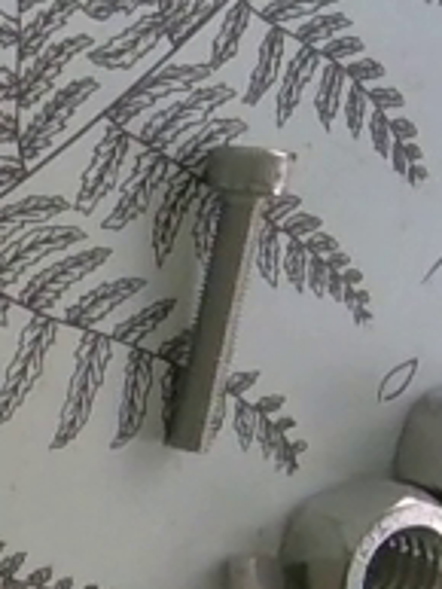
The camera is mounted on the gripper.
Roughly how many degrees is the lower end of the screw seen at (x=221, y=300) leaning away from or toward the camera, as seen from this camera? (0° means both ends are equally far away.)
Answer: 3 degrees away
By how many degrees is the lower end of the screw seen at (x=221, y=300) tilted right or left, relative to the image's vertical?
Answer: 13 degrees left
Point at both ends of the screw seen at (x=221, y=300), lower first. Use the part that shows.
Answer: (x=187, y=449) and (x=256, y=147)
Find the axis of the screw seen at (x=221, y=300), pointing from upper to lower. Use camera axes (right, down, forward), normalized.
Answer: [-0.19, 0.98, 0.05]
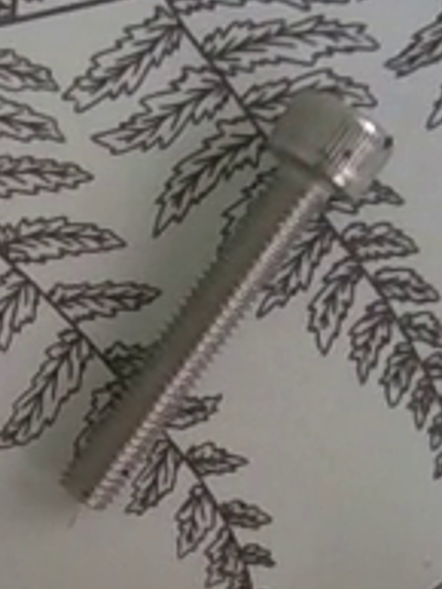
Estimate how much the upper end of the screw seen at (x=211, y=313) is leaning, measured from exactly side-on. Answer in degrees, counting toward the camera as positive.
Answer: -1
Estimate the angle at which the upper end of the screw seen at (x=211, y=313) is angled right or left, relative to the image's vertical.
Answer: 35 degrees right
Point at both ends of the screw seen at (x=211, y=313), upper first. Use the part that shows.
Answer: (x=354, y=109) and (x=80, y=499)
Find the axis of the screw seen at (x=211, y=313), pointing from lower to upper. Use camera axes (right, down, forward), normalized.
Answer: [0.56, -0.82, 0.04]
